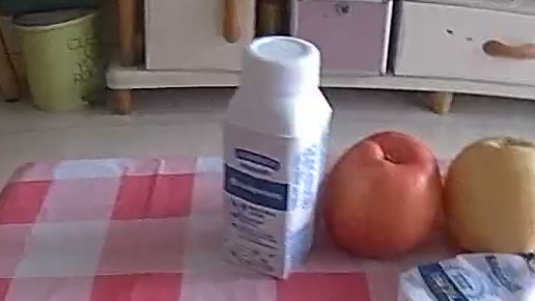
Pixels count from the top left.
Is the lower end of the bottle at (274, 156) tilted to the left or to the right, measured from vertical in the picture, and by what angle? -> left by 4°
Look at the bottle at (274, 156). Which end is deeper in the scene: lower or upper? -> lower
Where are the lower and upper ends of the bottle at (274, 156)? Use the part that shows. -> (267, 277) and (283, 36)
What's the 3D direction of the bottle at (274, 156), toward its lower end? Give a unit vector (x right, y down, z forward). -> [-0.05, 0.90, 0.44]
